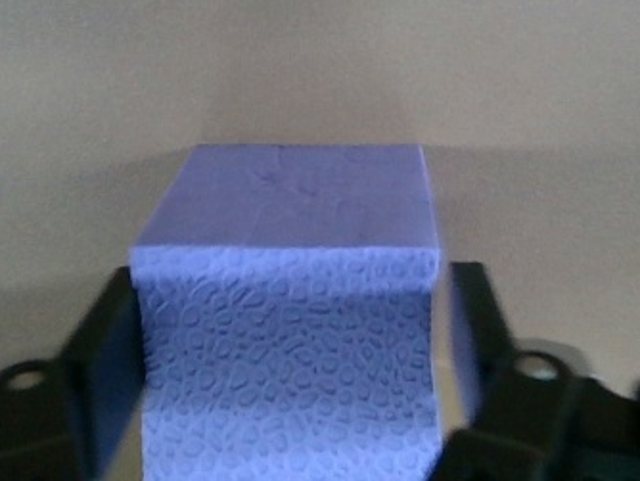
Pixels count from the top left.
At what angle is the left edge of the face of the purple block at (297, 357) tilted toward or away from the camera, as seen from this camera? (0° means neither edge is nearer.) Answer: away by 4°
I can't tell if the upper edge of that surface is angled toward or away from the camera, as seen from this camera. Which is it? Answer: toward
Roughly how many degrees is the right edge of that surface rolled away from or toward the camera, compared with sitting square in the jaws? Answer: 0°
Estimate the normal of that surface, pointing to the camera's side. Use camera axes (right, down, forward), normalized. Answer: x=-0.03, y=0.39, z=-0.92
